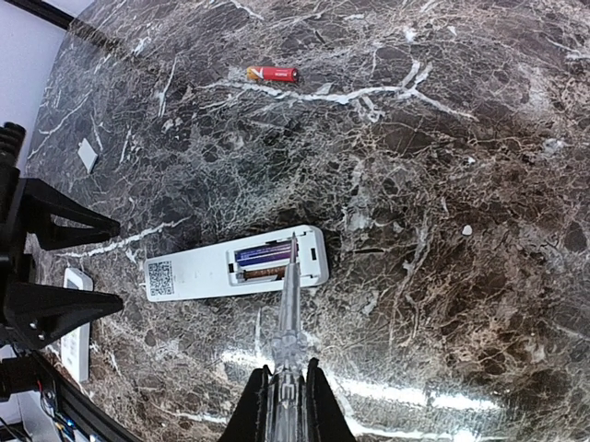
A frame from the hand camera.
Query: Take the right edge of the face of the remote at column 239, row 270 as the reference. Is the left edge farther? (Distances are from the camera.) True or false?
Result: true
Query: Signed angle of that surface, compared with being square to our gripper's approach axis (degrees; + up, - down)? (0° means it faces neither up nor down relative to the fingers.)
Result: 33
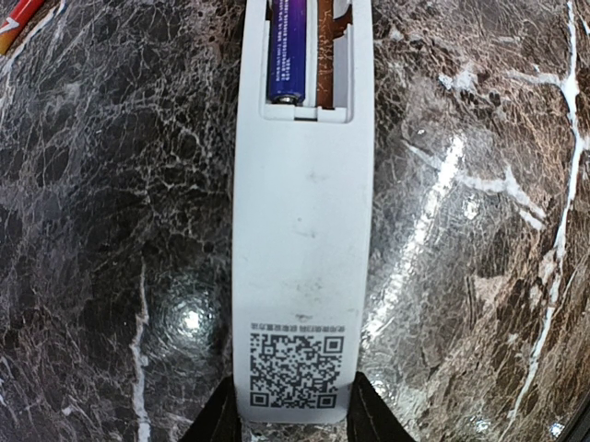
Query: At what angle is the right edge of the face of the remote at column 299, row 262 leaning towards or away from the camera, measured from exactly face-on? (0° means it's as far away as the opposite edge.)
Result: away by 2 deg
